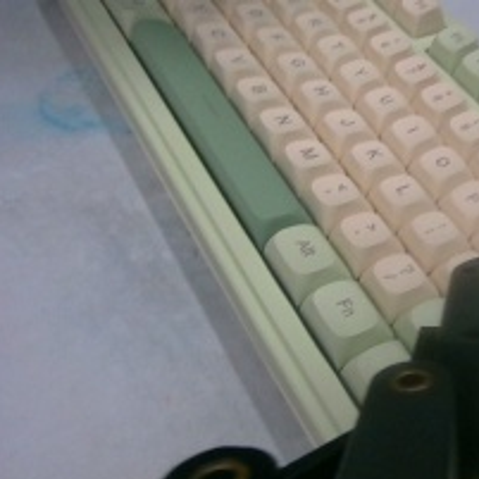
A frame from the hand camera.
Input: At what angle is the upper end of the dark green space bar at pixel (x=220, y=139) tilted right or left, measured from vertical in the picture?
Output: left by 33°
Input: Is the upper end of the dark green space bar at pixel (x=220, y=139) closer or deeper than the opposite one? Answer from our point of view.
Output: deeper
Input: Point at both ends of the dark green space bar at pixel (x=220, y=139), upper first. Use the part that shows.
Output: (x=144, y=21) and (x=283, y=236)
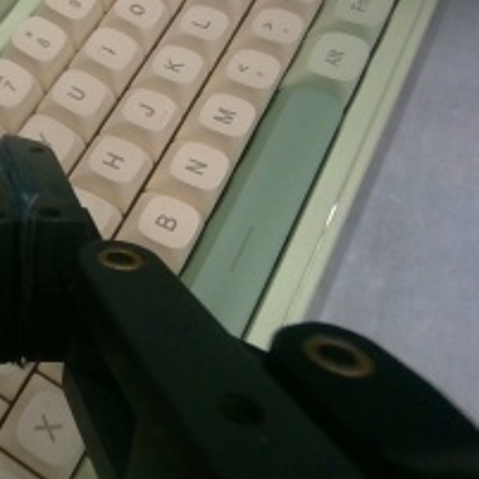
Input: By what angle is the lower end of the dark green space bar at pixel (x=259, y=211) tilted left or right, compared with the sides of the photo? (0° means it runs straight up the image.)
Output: left by 26°
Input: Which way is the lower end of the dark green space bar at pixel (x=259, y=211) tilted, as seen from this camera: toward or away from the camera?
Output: toward
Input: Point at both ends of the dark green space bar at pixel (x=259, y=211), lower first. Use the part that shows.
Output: (x=206, y=322) and (x=317, y=91)
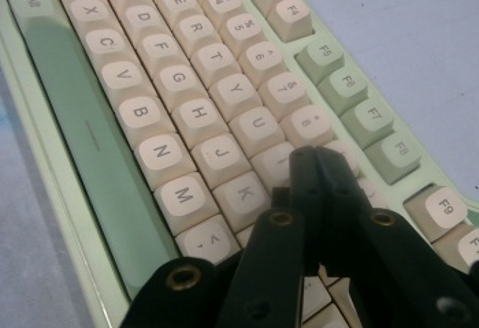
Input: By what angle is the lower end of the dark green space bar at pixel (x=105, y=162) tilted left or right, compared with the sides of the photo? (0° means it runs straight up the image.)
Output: right by 24°
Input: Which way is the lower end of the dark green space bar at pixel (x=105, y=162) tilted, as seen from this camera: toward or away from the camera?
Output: toward
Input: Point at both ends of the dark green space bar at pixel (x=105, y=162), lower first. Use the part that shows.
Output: (x=158, y=281) and (x=40, y=18)
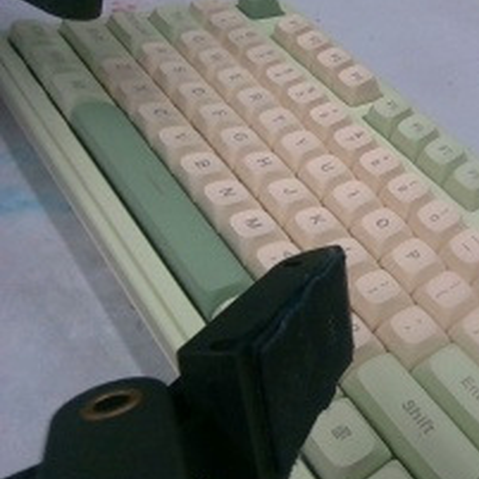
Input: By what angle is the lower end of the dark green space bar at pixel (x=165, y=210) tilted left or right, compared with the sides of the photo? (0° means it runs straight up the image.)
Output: right by 37°
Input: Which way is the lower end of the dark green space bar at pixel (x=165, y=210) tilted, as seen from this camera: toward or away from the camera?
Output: toward
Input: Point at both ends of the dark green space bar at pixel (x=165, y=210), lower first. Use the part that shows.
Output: (x=235, y=303) and (x=83, y=103)
